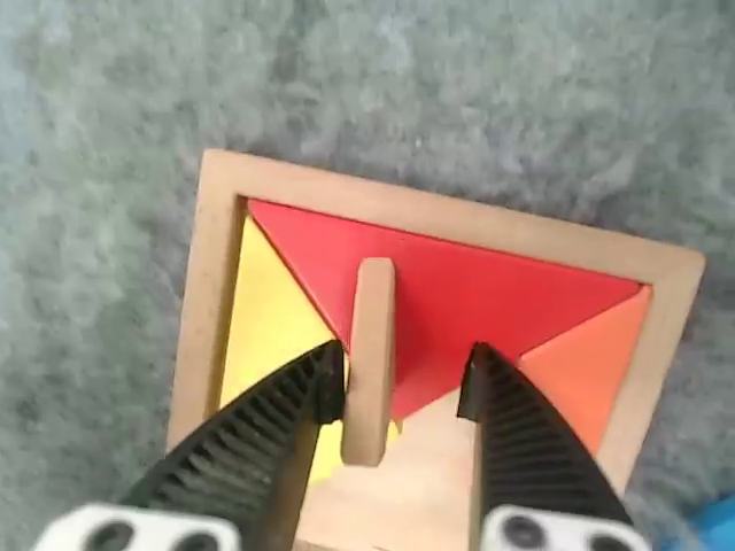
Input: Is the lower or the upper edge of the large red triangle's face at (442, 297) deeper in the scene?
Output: Lower.
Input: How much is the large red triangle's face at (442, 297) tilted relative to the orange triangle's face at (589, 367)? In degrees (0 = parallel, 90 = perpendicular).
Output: 1 deg.
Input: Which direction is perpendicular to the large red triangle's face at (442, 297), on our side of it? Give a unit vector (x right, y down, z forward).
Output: x=-0.12, y=0.24, z=-0.96
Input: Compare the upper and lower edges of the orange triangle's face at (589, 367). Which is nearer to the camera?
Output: Upper.
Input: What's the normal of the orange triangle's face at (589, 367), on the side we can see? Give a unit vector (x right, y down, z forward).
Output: x=-0.12, y=0.22, z=-0.97
